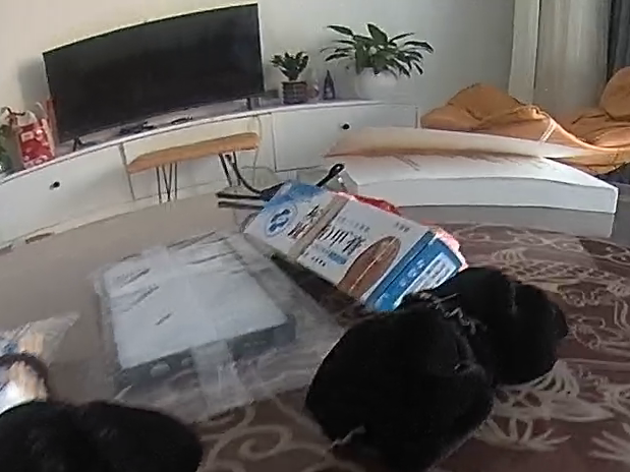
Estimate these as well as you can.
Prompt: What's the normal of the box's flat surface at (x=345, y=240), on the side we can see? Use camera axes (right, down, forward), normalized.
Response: (-0.68, -0.56, -0.48)

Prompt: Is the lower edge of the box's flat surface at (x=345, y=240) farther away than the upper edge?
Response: no

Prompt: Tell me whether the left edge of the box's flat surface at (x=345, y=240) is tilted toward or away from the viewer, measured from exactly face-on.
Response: away

